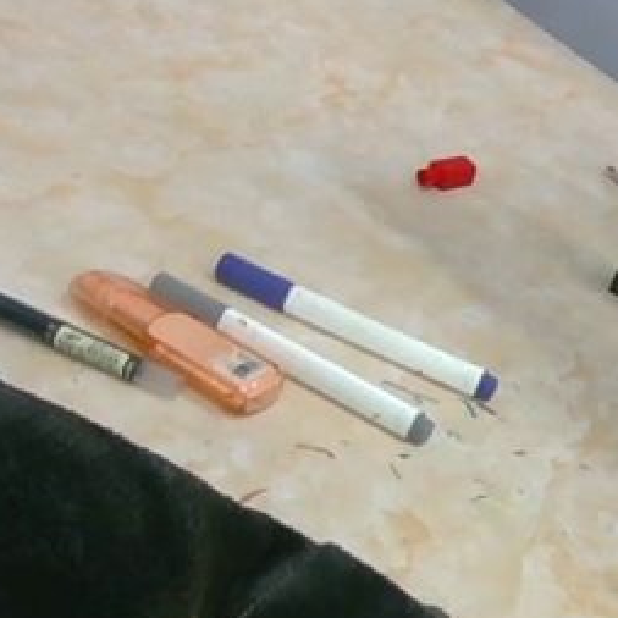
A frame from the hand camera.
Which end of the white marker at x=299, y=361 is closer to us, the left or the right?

the right end

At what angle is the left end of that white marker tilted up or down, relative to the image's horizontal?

30° up

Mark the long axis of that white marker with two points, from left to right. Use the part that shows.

x=154, y=279 and x=430, y=436

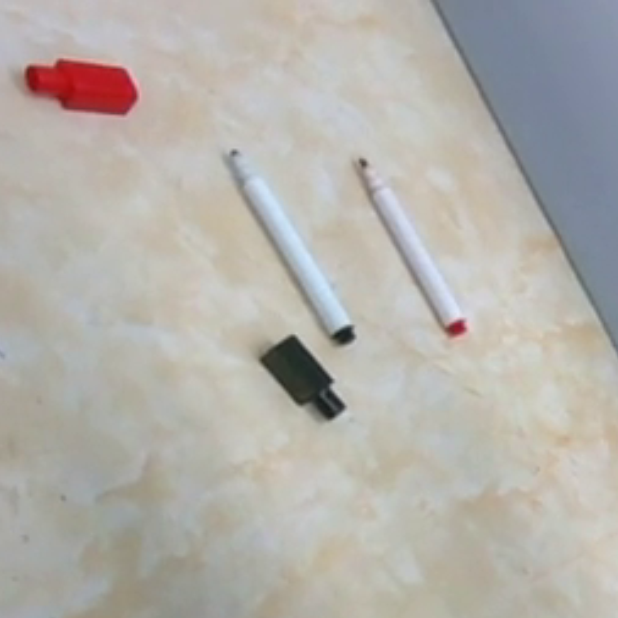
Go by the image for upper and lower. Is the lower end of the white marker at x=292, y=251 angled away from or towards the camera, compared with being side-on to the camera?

towards the camera

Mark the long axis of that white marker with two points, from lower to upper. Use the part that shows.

x=349, y=342 and x=231, y=152

